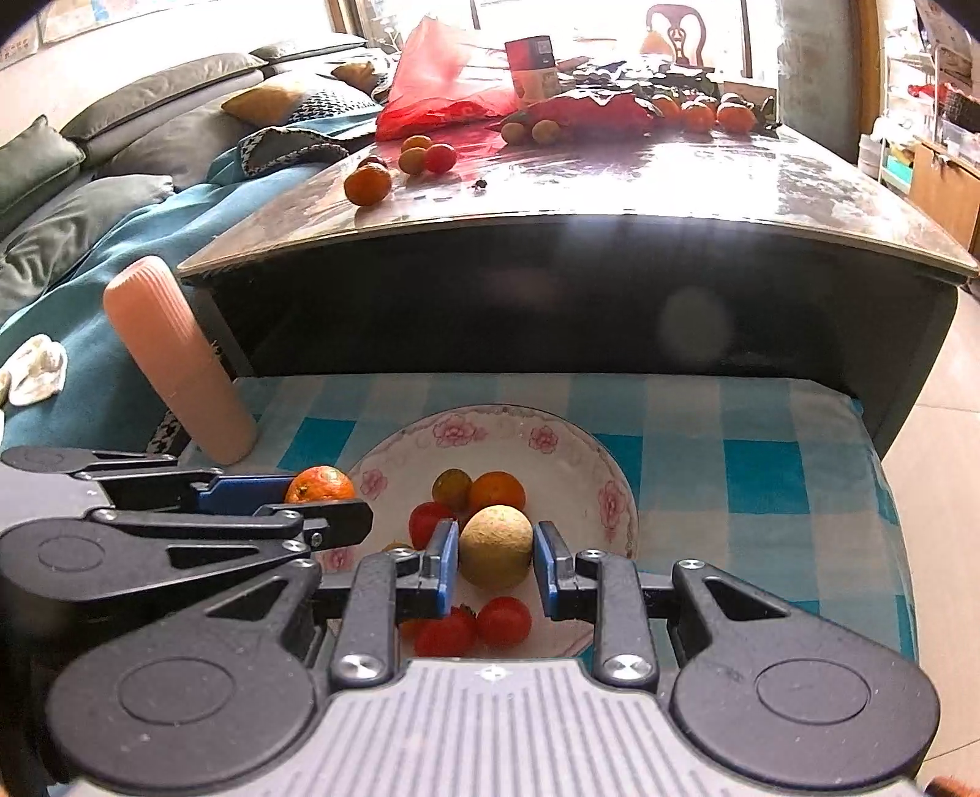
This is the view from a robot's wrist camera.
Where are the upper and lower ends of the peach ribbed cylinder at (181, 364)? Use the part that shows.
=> (123, 270) and (247, 454)
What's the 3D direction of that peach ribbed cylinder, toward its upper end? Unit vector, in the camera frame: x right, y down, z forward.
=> (-0.16, -0.70, -0.70)
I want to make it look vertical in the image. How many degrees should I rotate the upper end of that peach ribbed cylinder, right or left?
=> turn it right by 34°
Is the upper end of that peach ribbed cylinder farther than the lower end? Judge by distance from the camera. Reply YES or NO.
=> NO
